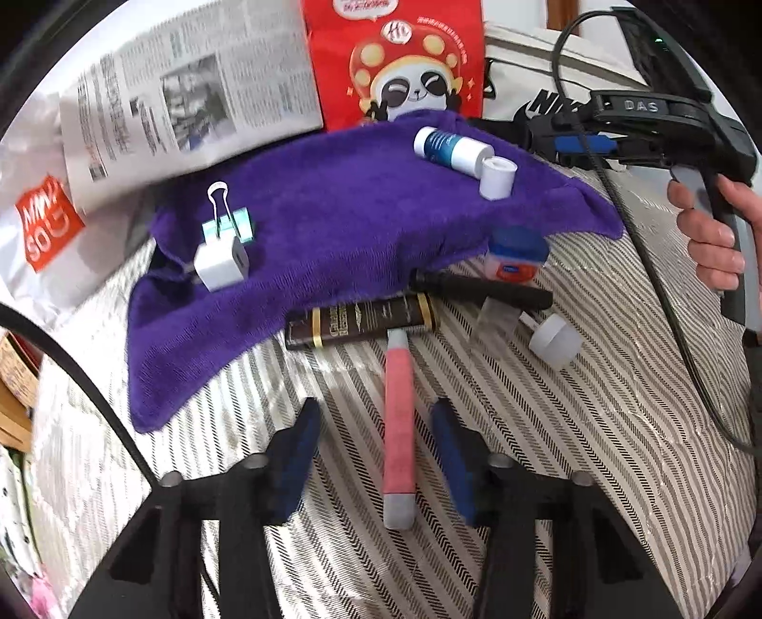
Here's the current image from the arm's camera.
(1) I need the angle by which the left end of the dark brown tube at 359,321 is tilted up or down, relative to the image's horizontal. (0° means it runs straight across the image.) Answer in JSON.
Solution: {"direction": "down", "degrees": 10}
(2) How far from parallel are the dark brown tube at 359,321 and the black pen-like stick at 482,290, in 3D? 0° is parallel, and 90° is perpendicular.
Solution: 23°
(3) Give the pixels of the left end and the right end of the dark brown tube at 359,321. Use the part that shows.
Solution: 284,335 and 434,308
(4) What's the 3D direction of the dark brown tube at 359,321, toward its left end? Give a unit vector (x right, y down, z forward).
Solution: [-0.98, 0.17, -0.05]
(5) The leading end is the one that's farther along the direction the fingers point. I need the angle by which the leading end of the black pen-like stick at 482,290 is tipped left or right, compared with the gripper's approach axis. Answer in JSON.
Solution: {"direction": "left", "degrees": 75}
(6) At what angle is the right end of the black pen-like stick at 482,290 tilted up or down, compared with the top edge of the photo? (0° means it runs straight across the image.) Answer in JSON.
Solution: {"direction": "down", "degrees": 10}
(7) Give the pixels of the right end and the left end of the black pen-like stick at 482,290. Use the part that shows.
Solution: 553,303 and 410,279
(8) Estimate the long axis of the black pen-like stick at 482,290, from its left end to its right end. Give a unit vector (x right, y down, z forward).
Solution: [0.97, 0.14, -0.20]
